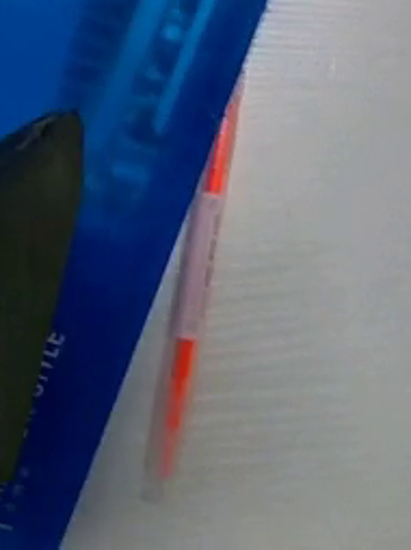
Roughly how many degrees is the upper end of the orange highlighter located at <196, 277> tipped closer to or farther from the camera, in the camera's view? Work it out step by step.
Ends: upper <231, 88>; lower <156, 491>
Axis, lower to upper (right, down, forward): (0.18, -0.98, -0.11)
Result: closer to the camera by 7°
